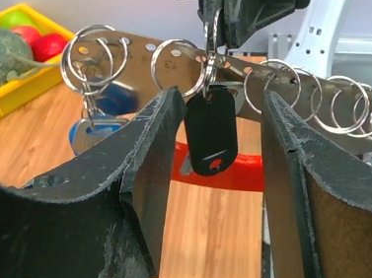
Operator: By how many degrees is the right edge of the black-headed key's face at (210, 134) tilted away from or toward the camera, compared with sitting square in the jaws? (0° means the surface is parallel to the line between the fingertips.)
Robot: 6° away
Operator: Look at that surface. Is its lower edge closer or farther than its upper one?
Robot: farther
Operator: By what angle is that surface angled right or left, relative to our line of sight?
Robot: 6° right
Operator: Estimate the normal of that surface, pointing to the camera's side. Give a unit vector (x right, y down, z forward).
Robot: [0.04, 0.48, -0.88]
